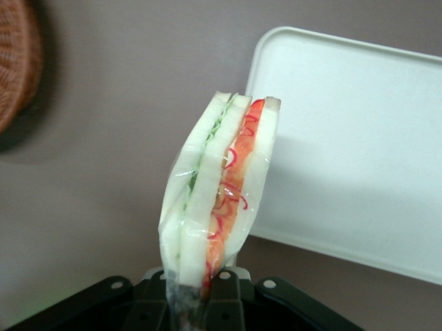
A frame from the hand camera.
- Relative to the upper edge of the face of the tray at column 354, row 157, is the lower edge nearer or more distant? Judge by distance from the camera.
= More distant
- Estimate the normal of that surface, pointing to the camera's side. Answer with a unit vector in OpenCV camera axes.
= [-0.14, 0.20, -0.97]
